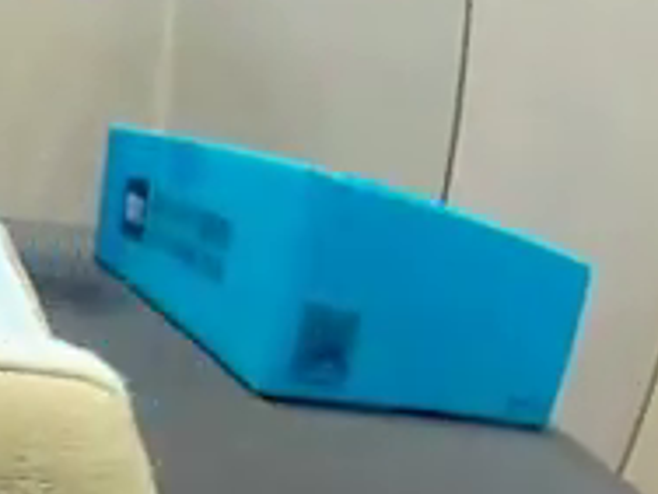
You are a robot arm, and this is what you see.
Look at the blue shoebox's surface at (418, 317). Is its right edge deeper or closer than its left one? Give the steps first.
Normal (right, down, forward): [0.55, 0.22, -0.81]
Result: deeper

